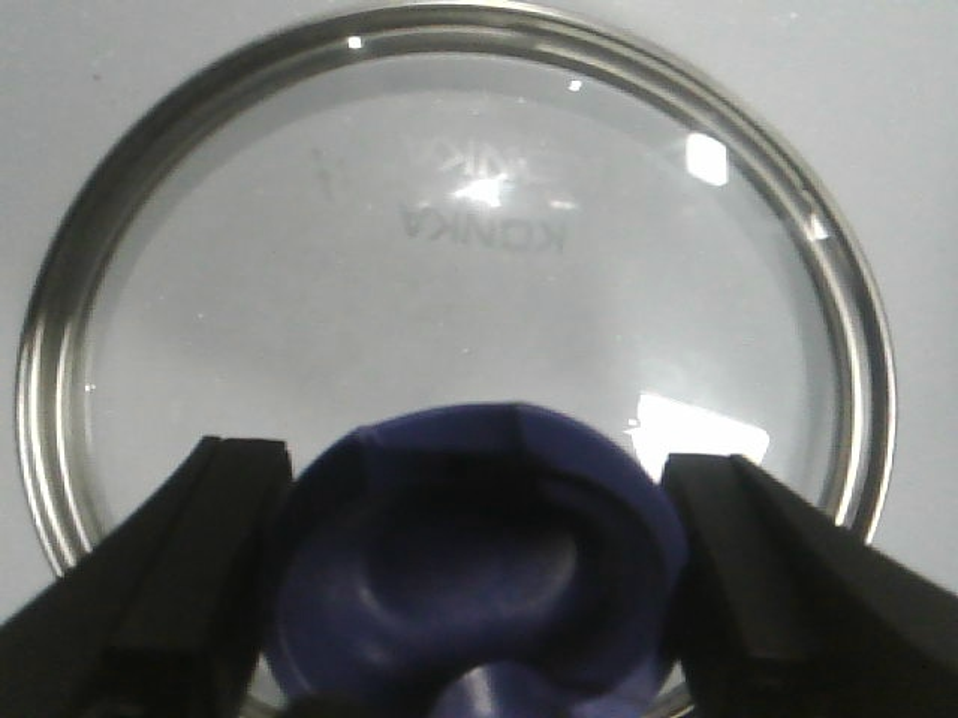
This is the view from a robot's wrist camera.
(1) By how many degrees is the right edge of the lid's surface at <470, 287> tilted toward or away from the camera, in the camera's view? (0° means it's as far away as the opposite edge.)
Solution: away from the camera by 2 deg
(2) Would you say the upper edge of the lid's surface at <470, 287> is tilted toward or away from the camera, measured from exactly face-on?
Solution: toward the camera
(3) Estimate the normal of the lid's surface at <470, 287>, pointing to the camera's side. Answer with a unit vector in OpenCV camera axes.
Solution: (0.05, 0.28, -0.96)
